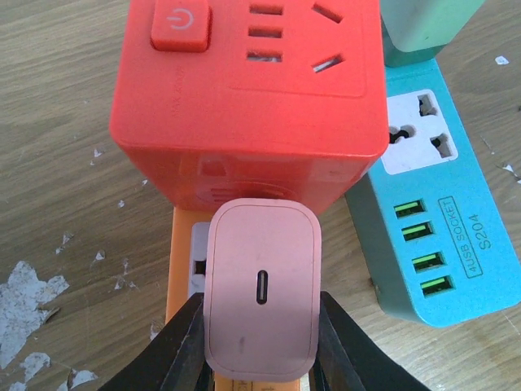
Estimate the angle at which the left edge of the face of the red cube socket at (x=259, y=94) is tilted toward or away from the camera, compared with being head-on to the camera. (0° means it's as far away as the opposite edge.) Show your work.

Normal (right, down, forward): x=0.03, y=-0.25, z=-0.97
Result: toward the camera by 2 deg

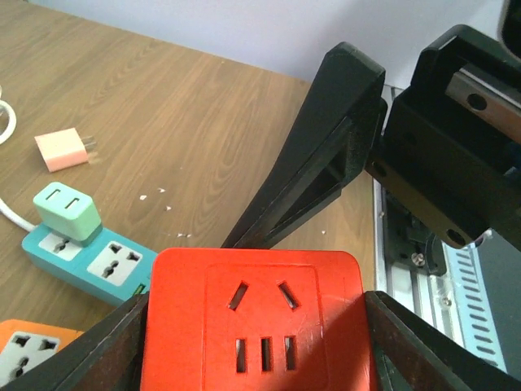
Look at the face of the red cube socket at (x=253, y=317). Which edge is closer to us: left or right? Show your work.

Normal (right, down, forward): x=0.18, y=-0.45, z=-0.87
Result: the left edge

